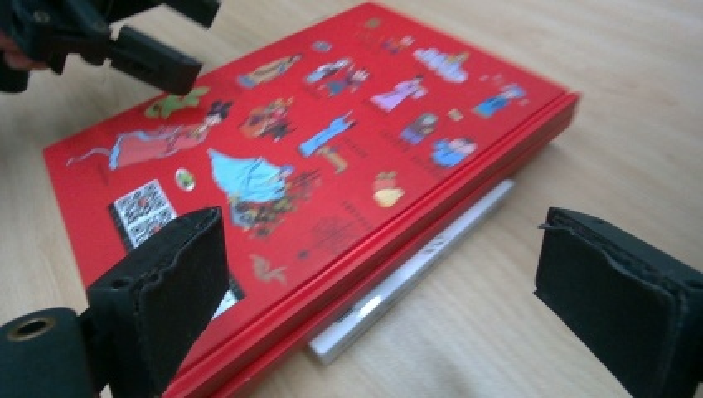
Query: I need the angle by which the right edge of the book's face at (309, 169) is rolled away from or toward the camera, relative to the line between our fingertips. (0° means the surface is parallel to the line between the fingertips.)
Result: Toward the camera by 5 deg
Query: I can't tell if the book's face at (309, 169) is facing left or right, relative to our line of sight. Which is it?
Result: Left
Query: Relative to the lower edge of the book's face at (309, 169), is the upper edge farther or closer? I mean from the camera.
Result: Farther
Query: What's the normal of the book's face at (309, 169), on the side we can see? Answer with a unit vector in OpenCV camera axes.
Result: x=-0.08, y=-0.60, z=-0.80
